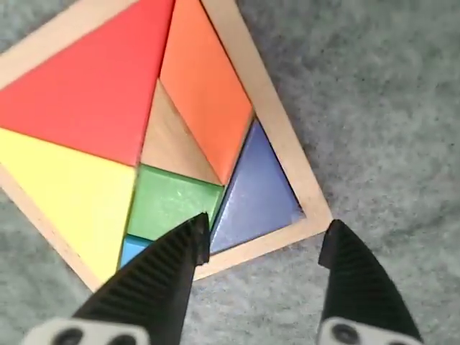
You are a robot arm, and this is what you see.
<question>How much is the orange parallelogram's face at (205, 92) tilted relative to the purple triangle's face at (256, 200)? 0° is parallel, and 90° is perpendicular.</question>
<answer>4°</answer>
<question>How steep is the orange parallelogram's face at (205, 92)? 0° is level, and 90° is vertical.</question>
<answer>3°</answer>
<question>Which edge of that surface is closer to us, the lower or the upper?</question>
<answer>upper</answer>
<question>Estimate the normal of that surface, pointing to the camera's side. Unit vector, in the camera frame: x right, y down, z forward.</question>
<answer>[-0.05, 0.44, -0.89]</answer>
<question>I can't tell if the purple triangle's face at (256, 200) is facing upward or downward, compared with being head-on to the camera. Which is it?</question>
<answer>down</answer>
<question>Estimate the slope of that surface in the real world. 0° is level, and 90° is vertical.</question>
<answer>1°</answer>
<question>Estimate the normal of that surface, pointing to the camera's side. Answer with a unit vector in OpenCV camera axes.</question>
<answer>[-0.11, 0.45, -0.89]</answer>
